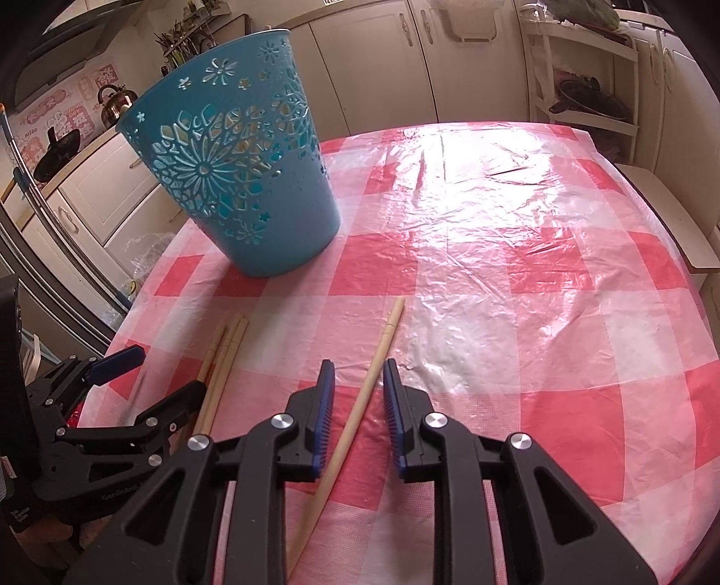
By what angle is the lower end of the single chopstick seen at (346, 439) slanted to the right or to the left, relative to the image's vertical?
To the left by 23°.
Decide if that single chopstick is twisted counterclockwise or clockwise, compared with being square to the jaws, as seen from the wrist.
Clockwise.
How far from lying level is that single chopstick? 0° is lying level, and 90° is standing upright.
0°.
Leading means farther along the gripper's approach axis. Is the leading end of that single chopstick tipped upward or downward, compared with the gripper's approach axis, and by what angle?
Upward by 43°.
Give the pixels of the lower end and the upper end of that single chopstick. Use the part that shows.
(283, 574) and (402, 295)
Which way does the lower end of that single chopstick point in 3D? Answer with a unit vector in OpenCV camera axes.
[-0.36, 0.77, -0.52]
